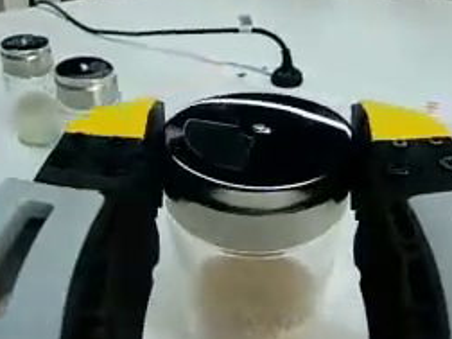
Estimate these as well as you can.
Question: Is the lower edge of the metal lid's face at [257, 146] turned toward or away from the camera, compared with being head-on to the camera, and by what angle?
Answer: toward by 49 deg

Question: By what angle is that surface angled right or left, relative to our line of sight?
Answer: right by 2 deg

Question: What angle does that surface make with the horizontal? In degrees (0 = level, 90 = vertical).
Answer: 6 deg

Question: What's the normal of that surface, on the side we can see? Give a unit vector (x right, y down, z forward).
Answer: [-0.01, -0.71, -0.71]

